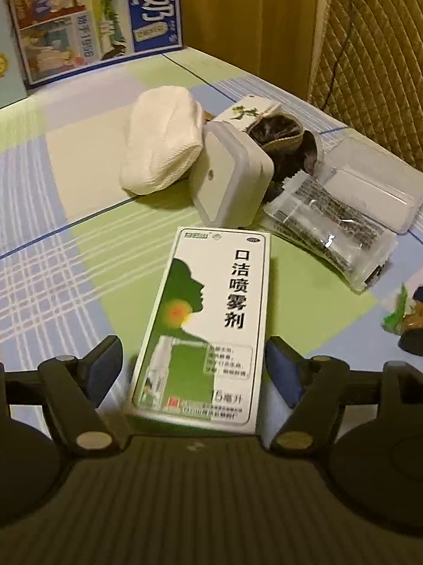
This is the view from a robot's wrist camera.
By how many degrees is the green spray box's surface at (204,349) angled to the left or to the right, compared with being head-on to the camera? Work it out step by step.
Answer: Normal (right, down, forward): (-0.02, -0.61, -0.79)
Result: To the left by 2 deg
